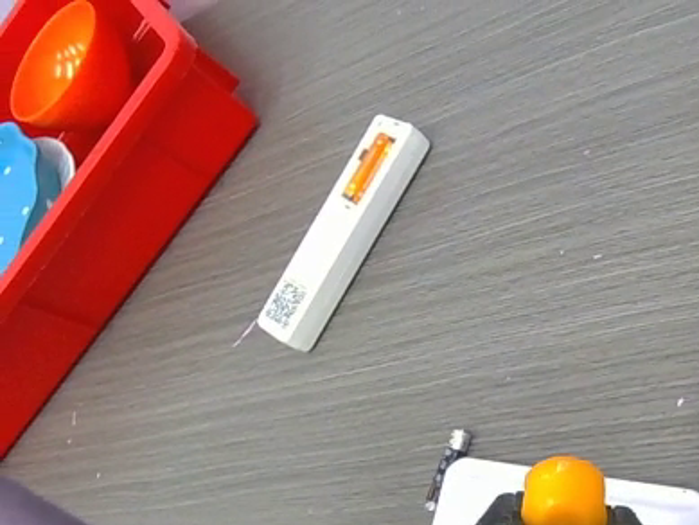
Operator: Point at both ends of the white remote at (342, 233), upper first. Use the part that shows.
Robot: (407, 123) and (280, 341)
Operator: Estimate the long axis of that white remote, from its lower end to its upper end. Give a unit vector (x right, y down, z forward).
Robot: (0.51, -0.86, 0.05)
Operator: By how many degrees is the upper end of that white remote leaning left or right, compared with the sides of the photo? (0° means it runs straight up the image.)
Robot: right by 30°
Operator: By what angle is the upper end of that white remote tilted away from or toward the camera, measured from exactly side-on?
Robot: away by 5°
